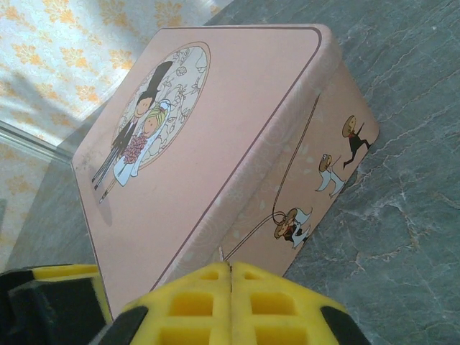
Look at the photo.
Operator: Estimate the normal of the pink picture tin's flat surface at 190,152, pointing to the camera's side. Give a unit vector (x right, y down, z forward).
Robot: x=-0.64, y=-0.39, z=-0.66
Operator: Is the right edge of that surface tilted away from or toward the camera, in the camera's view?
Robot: toward the camera
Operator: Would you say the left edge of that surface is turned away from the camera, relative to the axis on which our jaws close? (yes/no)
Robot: yes
